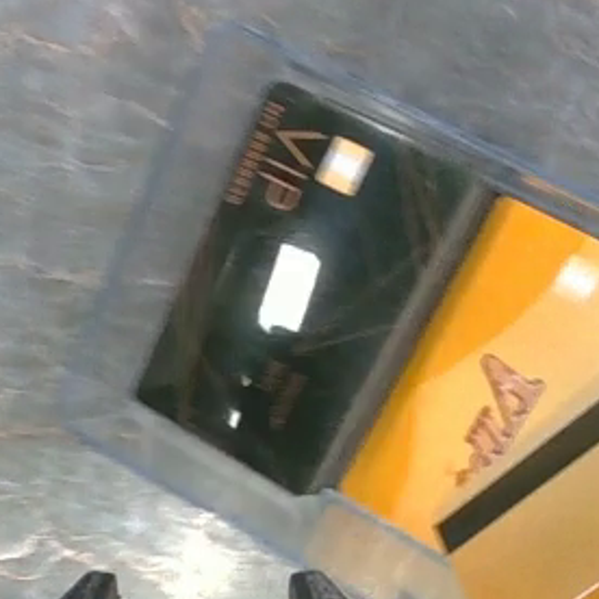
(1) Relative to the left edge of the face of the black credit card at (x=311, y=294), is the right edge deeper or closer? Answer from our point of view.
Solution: Closer
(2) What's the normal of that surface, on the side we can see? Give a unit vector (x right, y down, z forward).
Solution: [-0.25, -0.02, -0.97]
